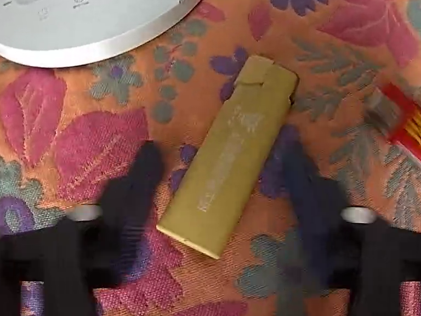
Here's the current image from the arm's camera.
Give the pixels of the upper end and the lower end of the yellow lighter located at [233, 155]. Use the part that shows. [274, 60] and [189, 247]
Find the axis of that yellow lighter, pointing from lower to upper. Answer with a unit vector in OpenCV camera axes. x=0.41, y=-0.86, z=0.29
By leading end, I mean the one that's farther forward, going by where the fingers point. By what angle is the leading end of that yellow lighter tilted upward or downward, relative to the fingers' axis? Up by 40 deg
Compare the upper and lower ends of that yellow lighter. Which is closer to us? Lower
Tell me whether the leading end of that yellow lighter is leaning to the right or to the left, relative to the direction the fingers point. Right
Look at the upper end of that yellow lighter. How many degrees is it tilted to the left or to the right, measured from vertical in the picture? Right by 24 deg
